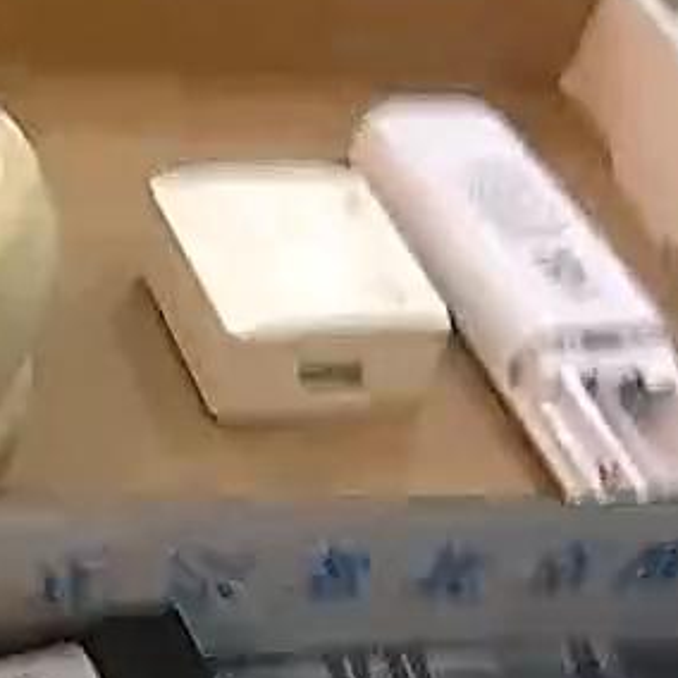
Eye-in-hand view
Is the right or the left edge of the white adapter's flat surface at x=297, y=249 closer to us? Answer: the left edge
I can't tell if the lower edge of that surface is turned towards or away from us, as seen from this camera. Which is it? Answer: towards us
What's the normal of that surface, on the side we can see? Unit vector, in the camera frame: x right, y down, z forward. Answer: [0.21, -0.76, -0.62]
